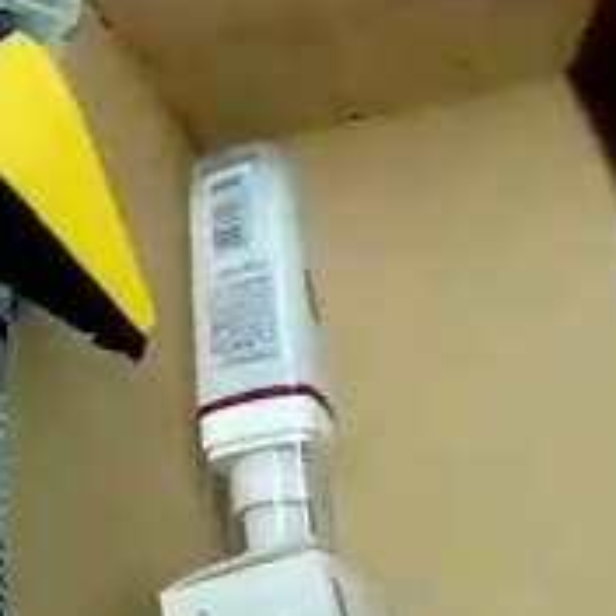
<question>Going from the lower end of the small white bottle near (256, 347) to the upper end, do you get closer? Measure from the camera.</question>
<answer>Nope</answer>
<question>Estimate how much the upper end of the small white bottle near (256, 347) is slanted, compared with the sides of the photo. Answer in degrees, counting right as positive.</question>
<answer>-5</answer>
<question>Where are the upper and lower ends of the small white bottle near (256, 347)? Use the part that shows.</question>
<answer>(239, 146) and (277, 550)</answer>
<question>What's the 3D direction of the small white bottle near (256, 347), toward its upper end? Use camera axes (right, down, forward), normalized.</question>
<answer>x=-0.11, y=-0.85, z=0.51</answer>
